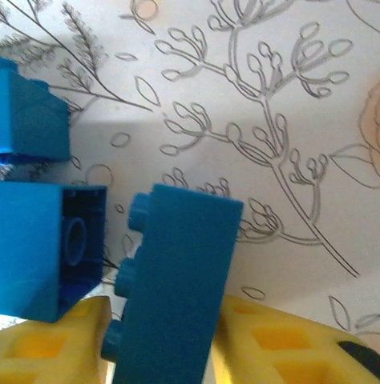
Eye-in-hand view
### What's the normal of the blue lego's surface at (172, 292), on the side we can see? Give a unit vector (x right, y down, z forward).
x=0.00, y=0.03, z=-1.00

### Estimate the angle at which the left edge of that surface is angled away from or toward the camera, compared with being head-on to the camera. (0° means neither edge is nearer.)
4 deg away from the camera

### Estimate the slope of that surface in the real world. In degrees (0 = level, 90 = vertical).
4 deg

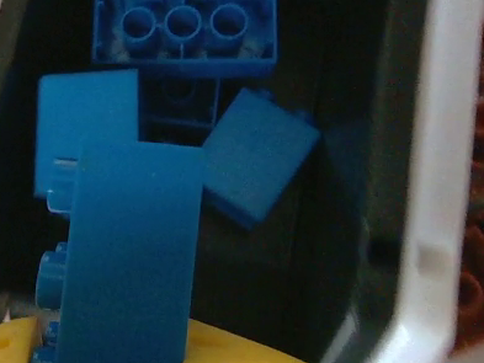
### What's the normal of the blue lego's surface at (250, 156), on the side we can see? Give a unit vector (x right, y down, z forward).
x=0.10, y=-0.16, z=-0.98

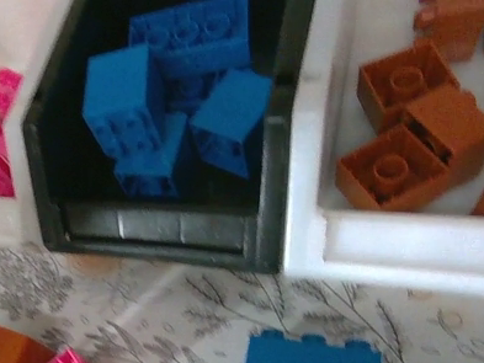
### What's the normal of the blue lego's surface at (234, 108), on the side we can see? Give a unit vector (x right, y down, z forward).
x=-0.14, y=-0.54, z=-0.83

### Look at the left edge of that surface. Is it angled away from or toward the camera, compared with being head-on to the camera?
Away from the camera

